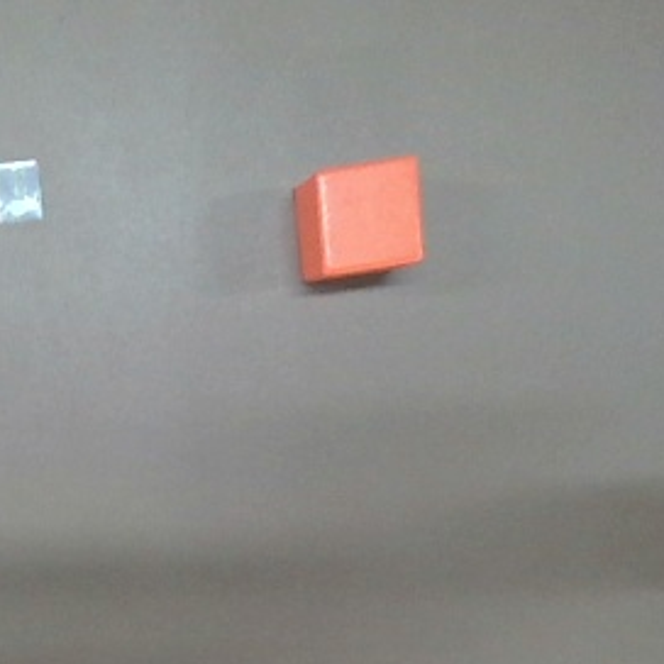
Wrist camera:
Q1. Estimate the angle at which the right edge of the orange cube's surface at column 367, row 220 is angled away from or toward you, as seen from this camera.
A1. Away from me by 14°

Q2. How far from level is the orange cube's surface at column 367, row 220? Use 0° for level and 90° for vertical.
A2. 2°

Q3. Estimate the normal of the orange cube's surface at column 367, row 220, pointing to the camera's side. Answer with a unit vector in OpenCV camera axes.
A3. x=0.21, y=-0.04, z=-0.98

